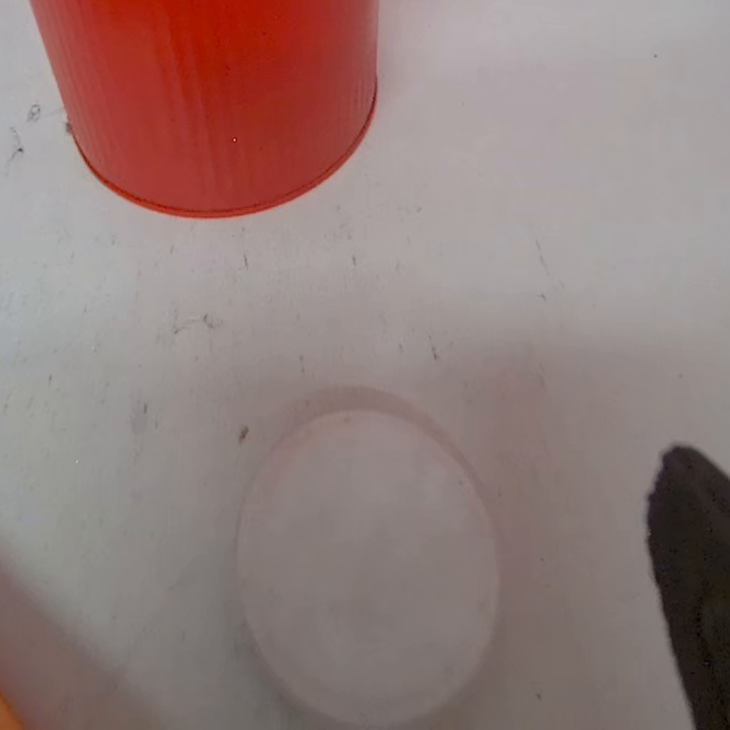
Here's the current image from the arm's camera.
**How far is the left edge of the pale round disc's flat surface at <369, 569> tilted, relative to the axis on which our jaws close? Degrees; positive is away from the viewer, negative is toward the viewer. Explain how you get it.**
Normal (right, down, forward): x=0.07, y=-0.43, z=-0.90
Line between the fingertips: x=1.00, y=-0.01, z=0.08
Result: 0

